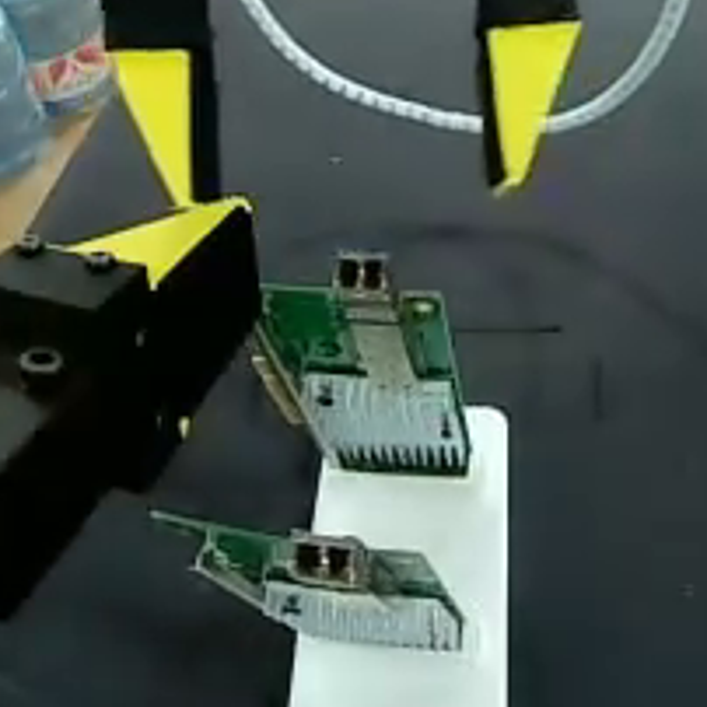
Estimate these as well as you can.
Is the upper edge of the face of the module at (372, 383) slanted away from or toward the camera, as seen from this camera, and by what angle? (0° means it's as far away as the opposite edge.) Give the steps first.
Normal (right, down, forward): (-0.16, 0.84, -0.52)
Result: toward by 60°
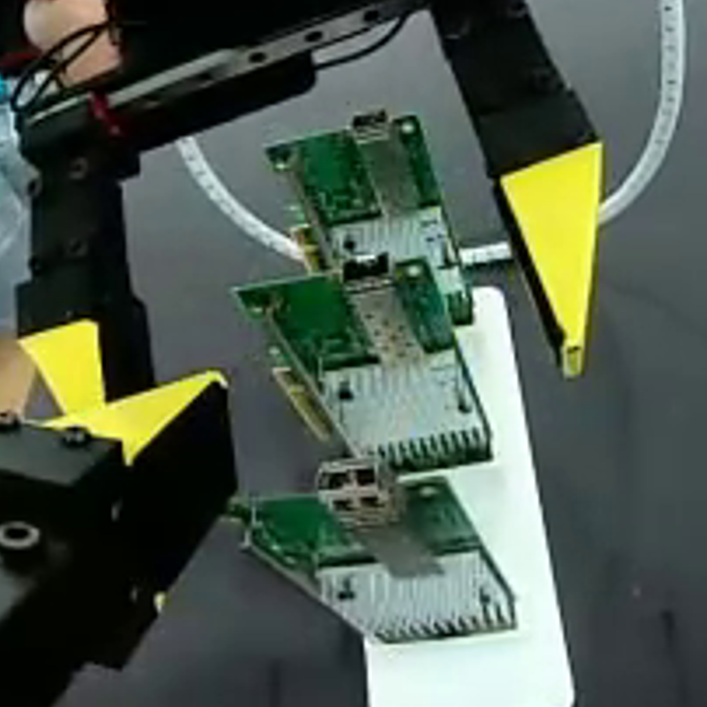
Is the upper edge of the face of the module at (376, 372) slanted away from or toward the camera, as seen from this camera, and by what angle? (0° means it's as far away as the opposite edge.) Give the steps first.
Normal (right, down, forward): (-0.06, 0.77, -0.63)
Result: toward by 52°
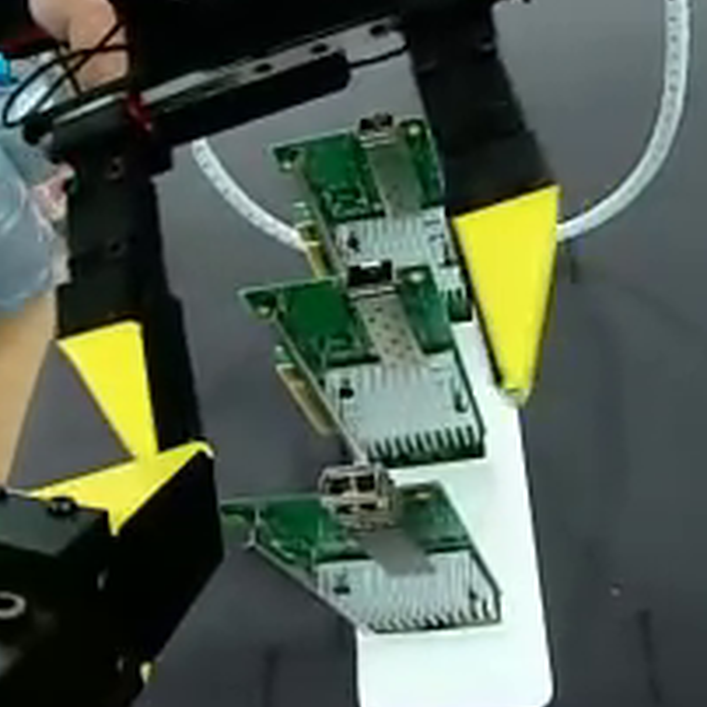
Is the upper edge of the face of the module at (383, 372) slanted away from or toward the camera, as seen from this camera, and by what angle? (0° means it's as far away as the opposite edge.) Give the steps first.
Normal (right, down, forward): (-0.06, 0.78, -0.62)
Result: toward by 53°
